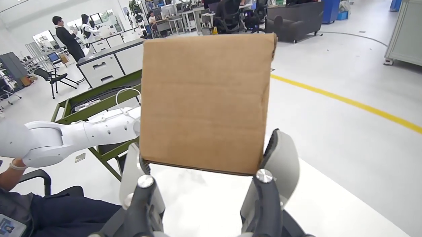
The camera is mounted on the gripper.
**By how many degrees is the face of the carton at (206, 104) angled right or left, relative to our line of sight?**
10 degrees left

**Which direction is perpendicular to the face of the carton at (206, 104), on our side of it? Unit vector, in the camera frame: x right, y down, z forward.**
x=-0.16, y=-0.04, z=-0.99

